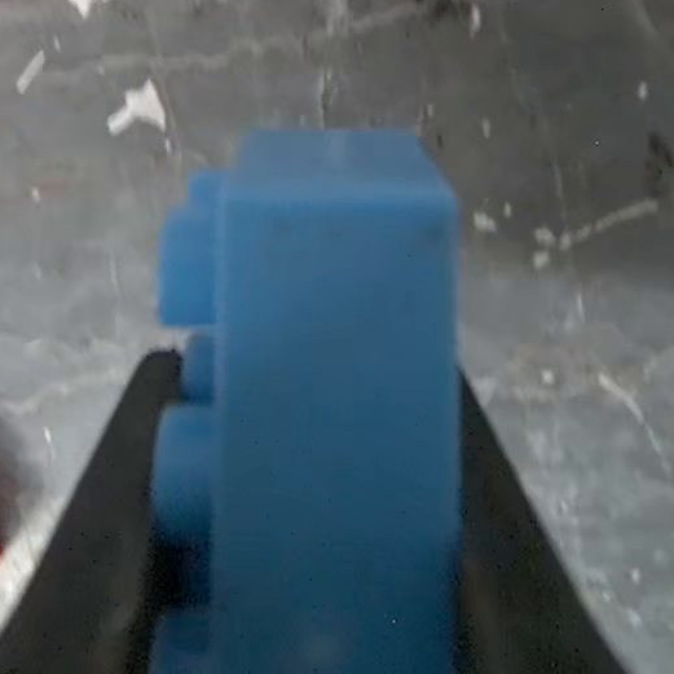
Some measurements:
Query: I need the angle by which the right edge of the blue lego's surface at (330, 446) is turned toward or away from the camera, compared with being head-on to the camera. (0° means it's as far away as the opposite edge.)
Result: away by 4 degrees
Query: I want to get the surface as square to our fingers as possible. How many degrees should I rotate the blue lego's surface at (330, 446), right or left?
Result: turn it left by 1 degree
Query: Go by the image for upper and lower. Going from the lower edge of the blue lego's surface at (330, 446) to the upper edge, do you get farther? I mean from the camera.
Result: no
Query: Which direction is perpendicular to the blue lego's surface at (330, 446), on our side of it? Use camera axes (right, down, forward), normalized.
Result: [0.06, 0.34, -0.94]
